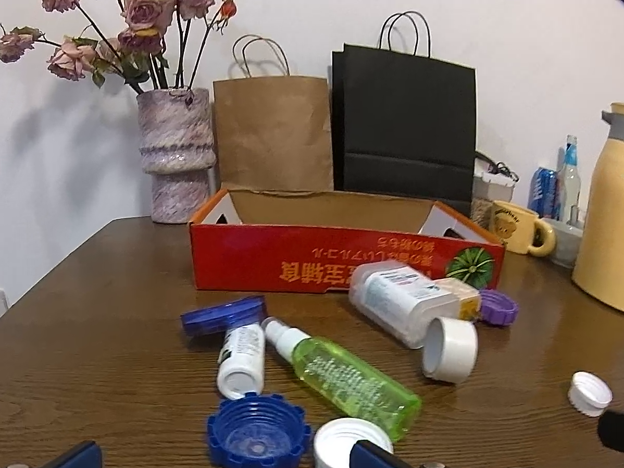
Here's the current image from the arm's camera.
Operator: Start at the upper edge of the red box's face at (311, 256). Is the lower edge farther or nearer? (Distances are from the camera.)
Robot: Farther
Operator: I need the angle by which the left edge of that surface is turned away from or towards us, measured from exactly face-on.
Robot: 3 deg towards
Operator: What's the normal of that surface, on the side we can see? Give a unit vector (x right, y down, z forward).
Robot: [0.06, 0.31, -0.95]
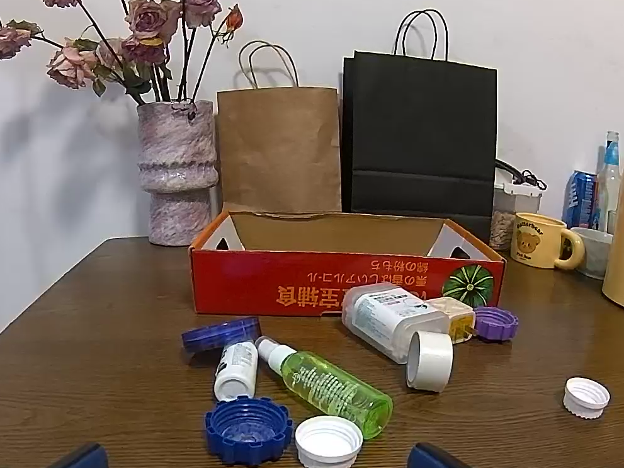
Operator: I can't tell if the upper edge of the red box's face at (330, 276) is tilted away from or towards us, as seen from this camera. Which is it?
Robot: Towards
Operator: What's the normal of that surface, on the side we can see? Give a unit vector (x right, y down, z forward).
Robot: [0.02, 0.26, -0.96]
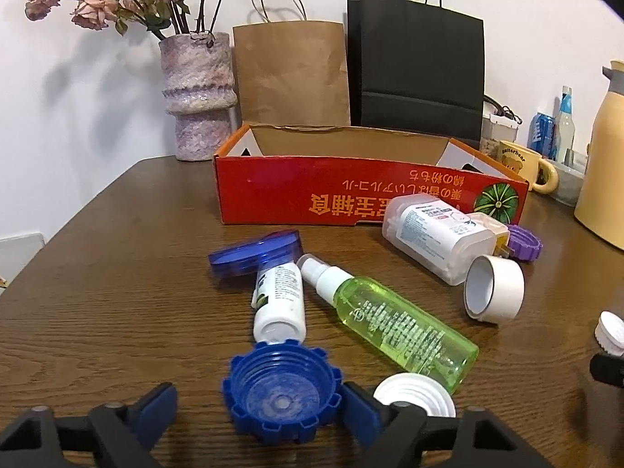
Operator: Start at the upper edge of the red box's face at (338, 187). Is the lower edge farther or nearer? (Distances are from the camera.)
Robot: Farther
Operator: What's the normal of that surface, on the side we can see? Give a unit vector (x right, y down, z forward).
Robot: [0.03, 0.48, -0.87]
